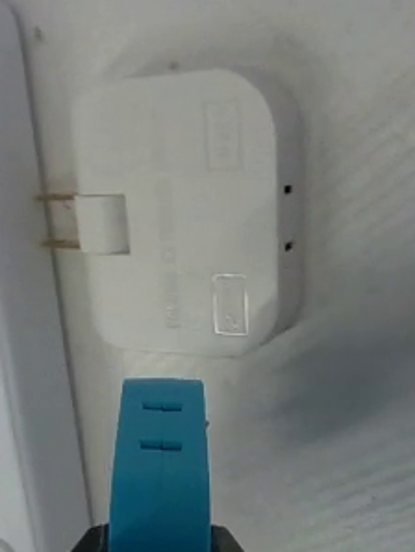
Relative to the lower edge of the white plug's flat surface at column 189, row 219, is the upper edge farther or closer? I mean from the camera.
closer
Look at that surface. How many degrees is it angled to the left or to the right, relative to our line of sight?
27° left
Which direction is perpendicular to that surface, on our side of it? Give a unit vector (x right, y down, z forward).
(-0.43, 0.21, -0.88)
